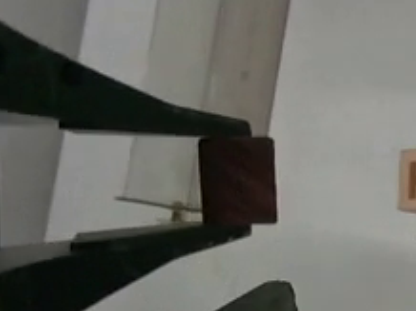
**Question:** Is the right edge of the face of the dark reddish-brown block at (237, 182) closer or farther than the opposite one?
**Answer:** closer

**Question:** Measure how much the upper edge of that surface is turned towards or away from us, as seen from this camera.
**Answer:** towards by 4°

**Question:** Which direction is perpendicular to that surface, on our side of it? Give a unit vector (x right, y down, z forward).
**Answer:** (-0.55, 0.03, -0.84)

